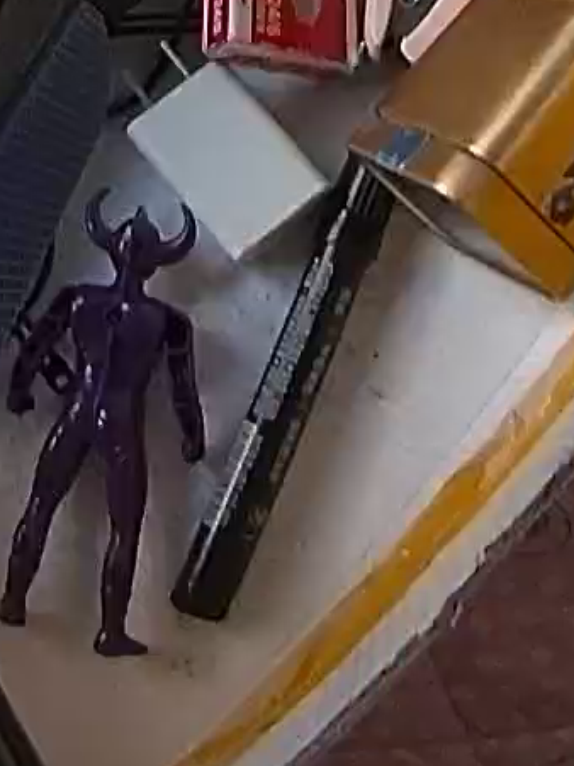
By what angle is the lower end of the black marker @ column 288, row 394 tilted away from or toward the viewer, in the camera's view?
4 degrees away.
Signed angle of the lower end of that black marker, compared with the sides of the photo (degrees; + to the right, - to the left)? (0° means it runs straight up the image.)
-22
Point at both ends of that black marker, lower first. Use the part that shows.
column 194, row 617 and column 379, row 164
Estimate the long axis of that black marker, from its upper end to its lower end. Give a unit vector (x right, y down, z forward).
x=-0.36, y=0.93, z=0.05
